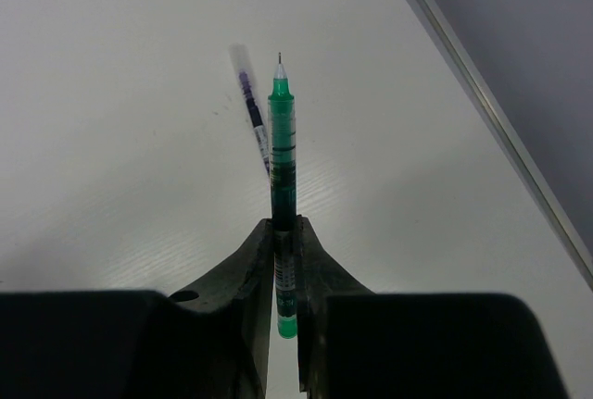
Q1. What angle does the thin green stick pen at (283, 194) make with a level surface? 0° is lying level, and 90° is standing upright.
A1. 32°

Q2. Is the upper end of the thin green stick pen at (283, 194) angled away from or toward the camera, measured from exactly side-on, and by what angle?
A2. 28° toward the camera

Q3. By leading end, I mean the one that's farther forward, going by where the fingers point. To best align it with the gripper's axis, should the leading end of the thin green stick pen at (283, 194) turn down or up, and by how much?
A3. Turn it 62° down

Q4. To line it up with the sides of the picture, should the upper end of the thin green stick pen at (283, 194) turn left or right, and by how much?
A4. Turn it 1° right

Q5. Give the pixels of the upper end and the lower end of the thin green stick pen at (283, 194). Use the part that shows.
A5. (280, 54) and (286, 337)

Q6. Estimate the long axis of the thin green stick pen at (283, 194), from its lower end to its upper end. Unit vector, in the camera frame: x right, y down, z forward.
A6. (-0.01, -0.91, -0.42)

